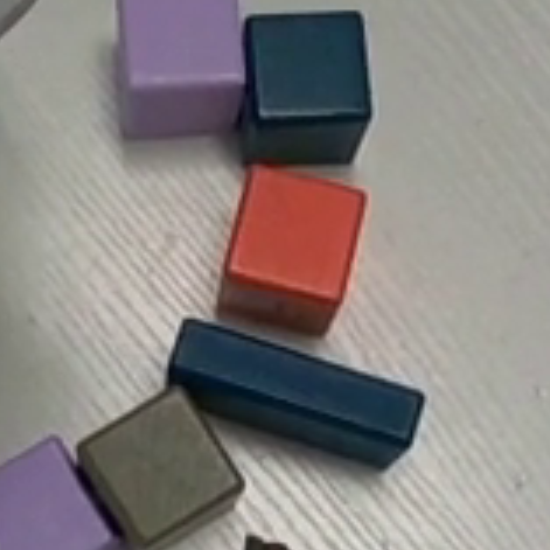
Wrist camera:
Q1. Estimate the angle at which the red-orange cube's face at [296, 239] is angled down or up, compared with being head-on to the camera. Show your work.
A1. Normal (right, down, forward): (0.07, -0.30, -0.95)
Result: up by 19 deg

